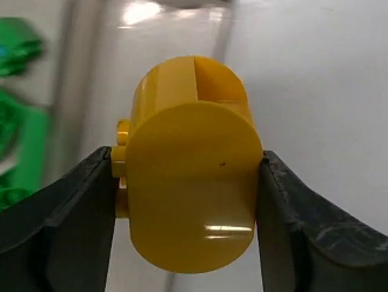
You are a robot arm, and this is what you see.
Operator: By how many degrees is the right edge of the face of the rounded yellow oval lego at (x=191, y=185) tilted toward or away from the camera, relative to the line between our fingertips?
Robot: Away by 4°.
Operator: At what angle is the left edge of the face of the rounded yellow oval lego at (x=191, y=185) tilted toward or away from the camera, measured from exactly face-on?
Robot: Toward by 2°.
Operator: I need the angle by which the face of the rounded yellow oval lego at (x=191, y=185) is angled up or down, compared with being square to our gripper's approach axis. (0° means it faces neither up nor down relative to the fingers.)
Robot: Up by 26°.
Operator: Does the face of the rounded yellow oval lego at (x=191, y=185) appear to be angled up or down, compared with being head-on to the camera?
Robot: Down.
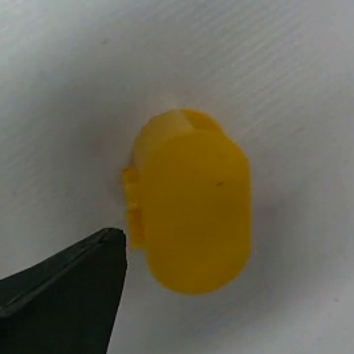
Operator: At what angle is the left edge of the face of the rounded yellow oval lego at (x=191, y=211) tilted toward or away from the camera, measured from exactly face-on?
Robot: Toward by 11°.
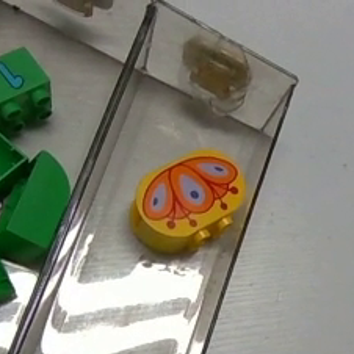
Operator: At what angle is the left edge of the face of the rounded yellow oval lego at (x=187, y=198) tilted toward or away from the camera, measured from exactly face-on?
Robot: Toward by 11°.
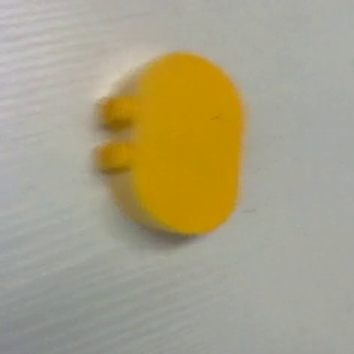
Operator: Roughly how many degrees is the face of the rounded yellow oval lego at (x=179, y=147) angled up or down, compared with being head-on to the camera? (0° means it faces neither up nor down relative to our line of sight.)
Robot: Up by 5°.
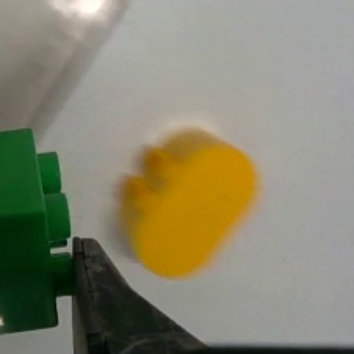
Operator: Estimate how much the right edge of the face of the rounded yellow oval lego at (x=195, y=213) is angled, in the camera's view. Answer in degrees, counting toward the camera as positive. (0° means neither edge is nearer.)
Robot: -21
